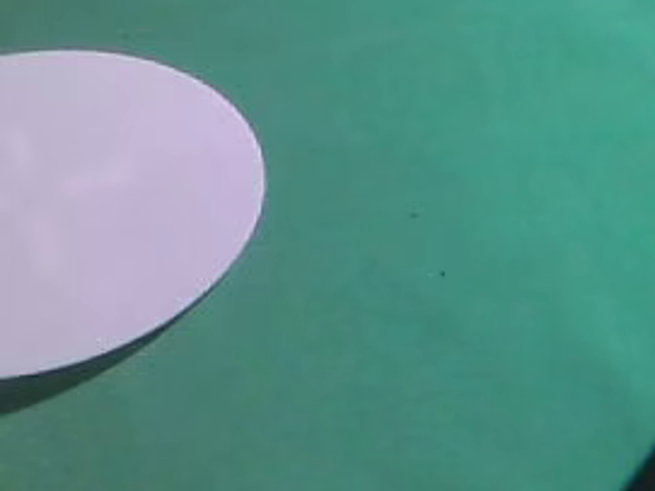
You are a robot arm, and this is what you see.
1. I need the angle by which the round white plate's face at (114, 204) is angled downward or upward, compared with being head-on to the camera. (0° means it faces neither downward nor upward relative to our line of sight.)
41 deg up
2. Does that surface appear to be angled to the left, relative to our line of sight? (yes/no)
yes
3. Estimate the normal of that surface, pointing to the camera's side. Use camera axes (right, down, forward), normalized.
[-0.11, -0.62, -0.78]
